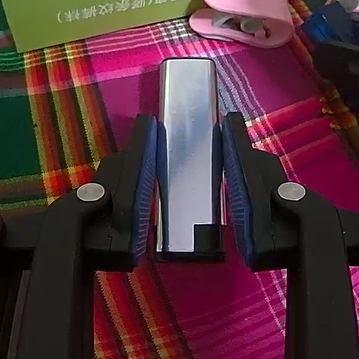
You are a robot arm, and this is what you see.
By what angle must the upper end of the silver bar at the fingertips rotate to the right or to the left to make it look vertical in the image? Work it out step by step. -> Ends: upper (187, 58); lower (194, 262)
Result: turn it to the right by 2 deg
